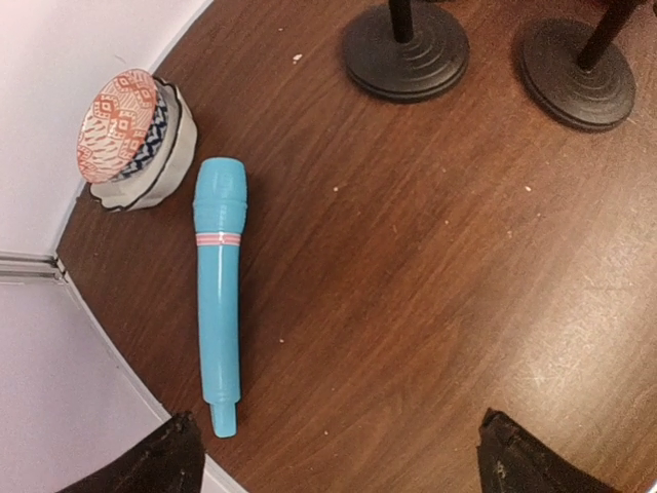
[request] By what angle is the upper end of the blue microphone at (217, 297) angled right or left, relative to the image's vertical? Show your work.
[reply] Ends: upper (222, 158); lower (224, 437)
Result: 0 deg
